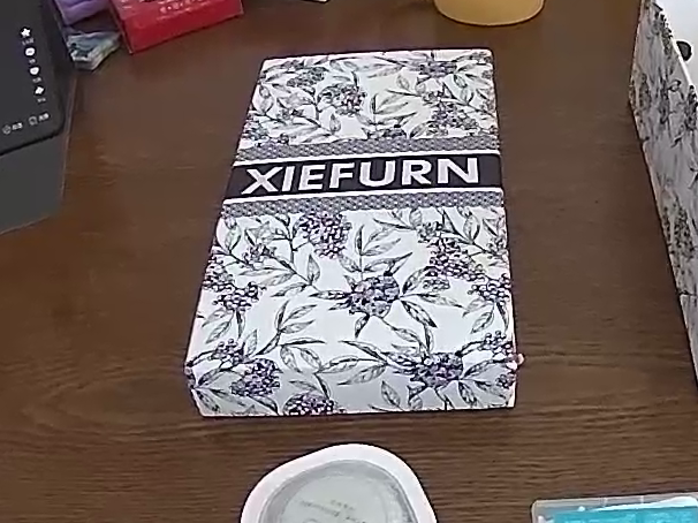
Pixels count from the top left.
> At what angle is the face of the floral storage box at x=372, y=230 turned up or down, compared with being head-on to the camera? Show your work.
Normal (right, down, forward): (-0.11, -0.71, -0.69)
Result: Up by 48°
